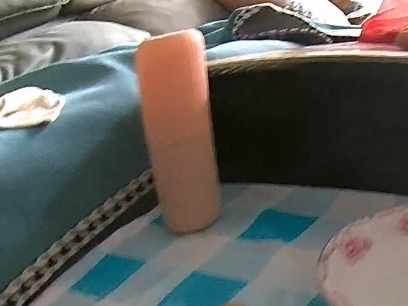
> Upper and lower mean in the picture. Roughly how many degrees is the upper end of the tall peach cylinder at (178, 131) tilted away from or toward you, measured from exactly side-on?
Toward me by 13 degrees
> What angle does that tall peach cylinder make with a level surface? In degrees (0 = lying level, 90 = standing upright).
86 degrees
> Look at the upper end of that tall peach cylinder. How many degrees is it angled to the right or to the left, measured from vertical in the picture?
To the left by 7 degrees
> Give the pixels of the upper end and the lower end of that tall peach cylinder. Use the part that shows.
(168, 33) and (194, 231)
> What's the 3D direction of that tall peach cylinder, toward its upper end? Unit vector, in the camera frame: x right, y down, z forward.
x=-0.16, y=-0.95, z=-0.28
